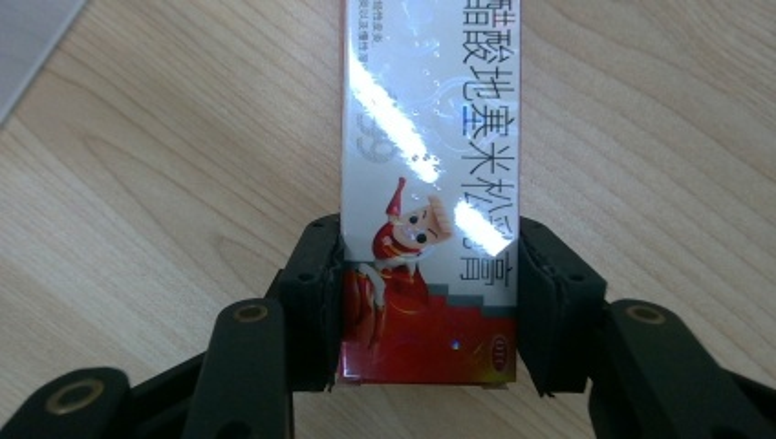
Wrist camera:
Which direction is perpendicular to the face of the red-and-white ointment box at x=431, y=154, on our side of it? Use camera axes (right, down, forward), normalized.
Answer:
x=-0.05, y=0.03, z=-1.00
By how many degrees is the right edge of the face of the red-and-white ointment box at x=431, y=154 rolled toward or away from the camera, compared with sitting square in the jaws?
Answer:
4 degrees toward
